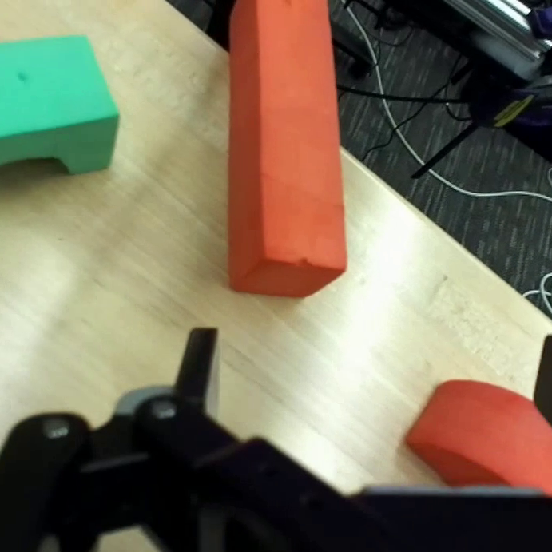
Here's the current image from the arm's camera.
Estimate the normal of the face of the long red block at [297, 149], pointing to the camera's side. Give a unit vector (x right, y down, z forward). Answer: x=0.38, y=-0.33, z=-0.86
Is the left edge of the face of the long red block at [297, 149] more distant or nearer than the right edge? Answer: Nearer.
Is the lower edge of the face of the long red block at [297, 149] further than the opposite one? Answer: No.
